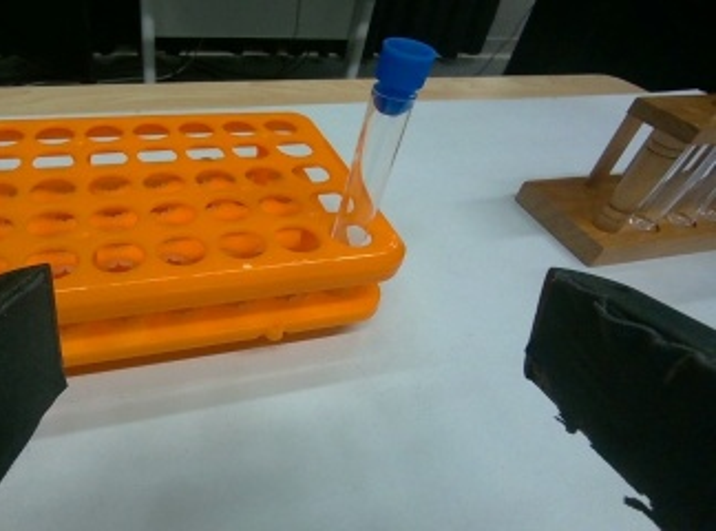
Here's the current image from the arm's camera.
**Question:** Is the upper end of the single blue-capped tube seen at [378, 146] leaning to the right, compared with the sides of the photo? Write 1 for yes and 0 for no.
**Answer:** 1

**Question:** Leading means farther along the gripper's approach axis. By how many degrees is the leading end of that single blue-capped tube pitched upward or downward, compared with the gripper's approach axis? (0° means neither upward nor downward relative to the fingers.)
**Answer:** 65 degrees downward.

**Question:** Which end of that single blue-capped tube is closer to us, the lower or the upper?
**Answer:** The upper end.

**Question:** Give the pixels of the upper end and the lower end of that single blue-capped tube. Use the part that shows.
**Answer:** [412, 39] and [348, 241]

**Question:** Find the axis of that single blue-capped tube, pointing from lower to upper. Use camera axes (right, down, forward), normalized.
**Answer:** x=0.25, y=-0.73, z=-0.64

